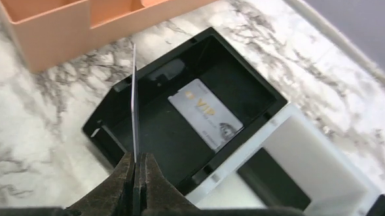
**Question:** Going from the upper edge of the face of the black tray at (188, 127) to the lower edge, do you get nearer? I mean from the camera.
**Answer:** yes

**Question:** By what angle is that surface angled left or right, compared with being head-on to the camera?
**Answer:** 16 degrees right

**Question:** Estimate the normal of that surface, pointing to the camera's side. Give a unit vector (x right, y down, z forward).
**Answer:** x=0.26, y=-0.42, z=-0.87

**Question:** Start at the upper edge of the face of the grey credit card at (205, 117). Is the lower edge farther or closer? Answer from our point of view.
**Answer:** closer

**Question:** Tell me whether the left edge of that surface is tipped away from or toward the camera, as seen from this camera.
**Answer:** toward

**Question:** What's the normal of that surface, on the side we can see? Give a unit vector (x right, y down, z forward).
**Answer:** x=0.27, y=-0.43, z=-0.86

